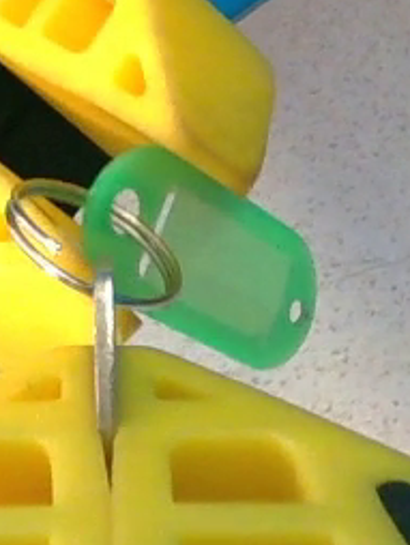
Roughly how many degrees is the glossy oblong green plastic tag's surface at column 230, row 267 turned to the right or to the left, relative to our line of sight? right by 44 deg
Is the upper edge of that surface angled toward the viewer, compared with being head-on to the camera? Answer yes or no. yes
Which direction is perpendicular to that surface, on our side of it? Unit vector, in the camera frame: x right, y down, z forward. (0.66, 0.24, -0.71)
